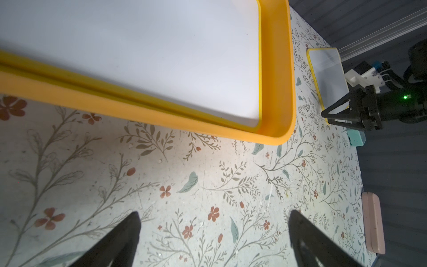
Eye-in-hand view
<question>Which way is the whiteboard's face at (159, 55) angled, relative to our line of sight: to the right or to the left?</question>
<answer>right</answer>
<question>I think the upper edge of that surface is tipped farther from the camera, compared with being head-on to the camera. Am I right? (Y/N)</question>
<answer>Y</answer>
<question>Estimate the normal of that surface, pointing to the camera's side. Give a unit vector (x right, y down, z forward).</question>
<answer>x=0.55, y=-0.15, z=-0.82</answer>
